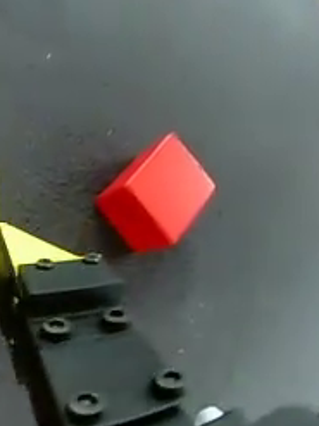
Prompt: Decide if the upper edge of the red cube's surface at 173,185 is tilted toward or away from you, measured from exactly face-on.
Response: Away from me

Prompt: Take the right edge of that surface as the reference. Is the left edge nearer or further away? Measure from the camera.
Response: Nearer

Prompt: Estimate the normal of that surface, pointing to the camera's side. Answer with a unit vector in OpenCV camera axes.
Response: [0.52, -0.18, -0.84]

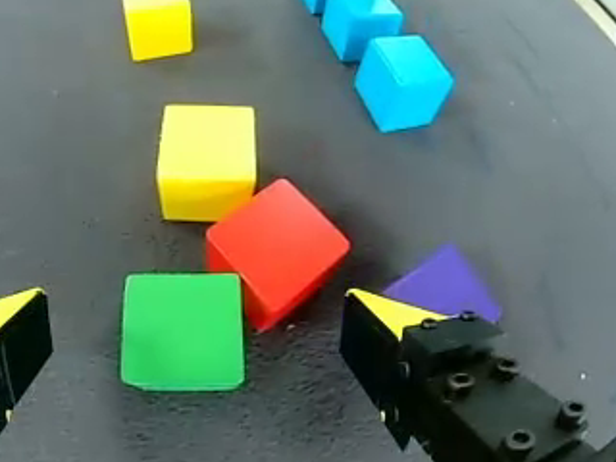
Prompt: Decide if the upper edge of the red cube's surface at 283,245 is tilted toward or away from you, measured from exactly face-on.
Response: Away from me

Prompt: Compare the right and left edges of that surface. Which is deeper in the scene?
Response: The right edge

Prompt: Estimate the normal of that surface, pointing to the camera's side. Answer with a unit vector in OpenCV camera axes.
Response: [0.21, -0.42, -0.88]

